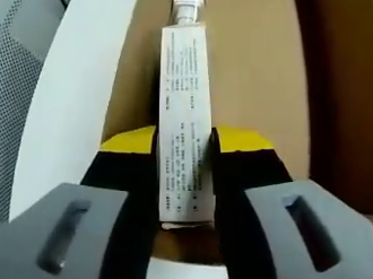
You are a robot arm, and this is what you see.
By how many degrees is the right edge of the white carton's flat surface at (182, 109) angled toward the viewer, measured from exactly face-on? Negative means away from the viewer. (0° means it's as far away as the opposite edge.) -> 5
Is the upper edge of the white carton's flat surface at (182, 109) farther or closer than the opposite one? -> Farther.
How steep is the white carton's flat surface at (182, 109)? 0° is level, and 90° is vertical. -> 3°.
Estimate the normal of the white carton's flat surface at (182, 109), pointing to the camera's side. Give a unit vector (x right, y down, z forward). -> [-0.07, -0.15, -0.99]
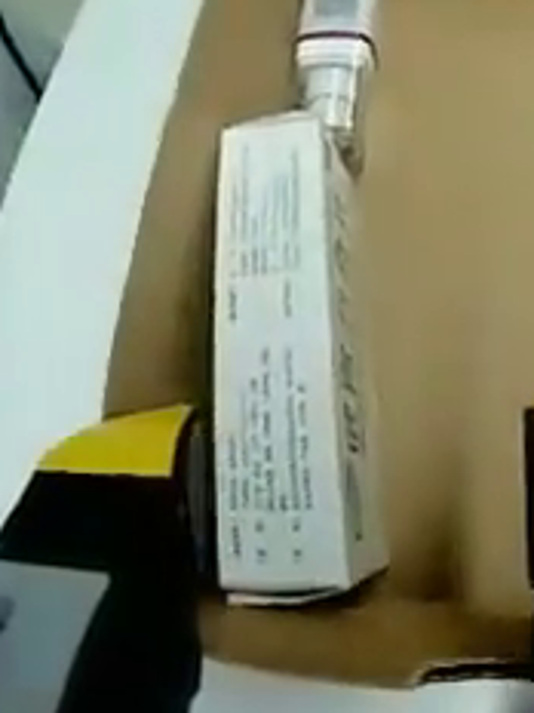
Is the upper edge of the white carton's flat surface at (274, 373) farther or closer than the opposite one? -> Farther.
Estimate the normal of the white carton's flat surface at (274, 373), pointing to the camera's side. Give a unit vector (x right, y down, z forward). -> [-0.21, -0.24, -0.95]
